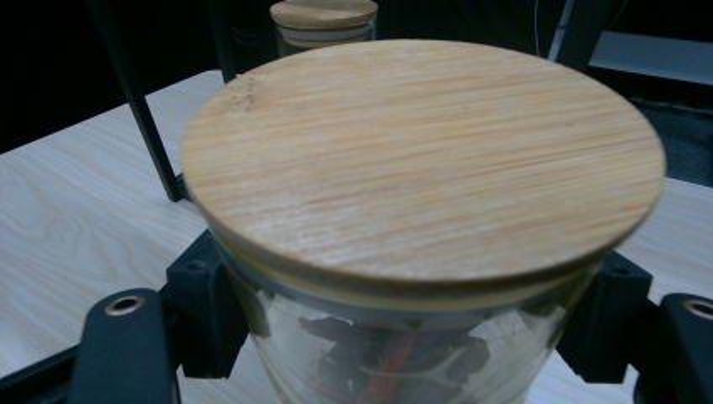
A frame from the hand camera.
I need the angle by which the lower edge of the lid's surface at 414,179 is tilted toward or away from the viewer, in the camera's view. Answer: toward the viewer by 50°
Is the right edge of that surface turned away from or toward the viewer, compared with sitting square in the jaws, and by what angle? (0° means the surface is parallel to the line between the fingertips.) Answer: toward the viewer by 2°
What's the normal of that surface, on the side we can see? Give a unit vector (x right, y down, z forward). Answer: x=-0.02, y=-0.72, z=-0.69
